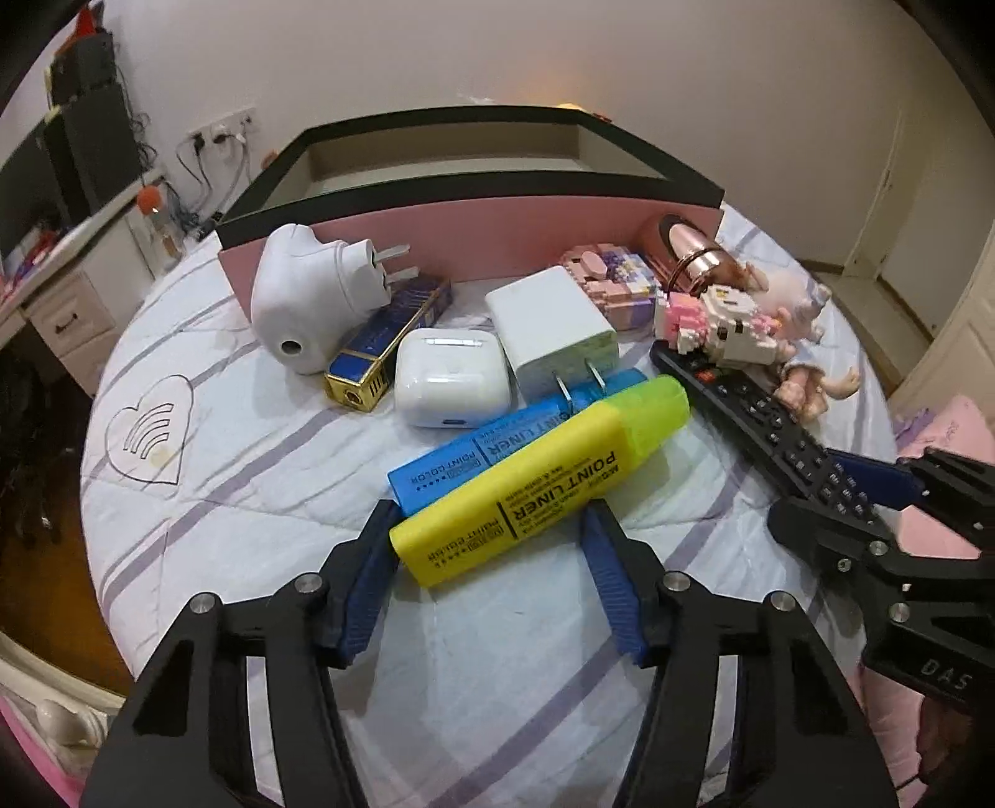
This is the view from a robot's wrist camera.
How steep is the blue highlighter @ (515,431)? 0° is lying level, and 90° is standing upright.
0 deg

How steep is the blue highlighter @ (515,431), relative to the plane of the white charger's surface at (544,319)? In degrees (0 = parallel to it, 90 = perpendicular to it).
17 deg

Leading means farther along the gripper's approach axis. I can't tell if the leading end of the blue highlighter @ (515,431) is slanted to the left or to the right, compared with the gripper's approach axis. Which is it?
right

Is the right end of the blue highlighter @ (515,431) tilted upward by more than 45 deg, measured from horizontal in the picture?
no

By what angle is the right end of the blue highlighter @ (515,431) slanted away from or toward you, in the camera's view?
away by 24 deg

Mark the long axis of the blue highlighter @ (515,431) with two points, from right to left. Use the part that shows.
(636,365) and (392,494)

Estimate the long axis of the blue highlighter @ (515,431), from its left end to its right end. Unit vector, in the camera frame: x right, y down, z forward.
(0.84, -0.41, 0.35)

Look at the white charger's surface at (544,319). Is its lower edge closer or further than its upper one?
closer

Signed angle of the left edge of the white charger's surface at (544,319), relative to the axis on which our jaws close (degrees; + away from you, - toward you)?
20

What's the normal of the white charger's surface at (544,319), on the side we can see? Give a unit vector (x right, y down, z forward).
(-0.31, -0.59, -0.75)

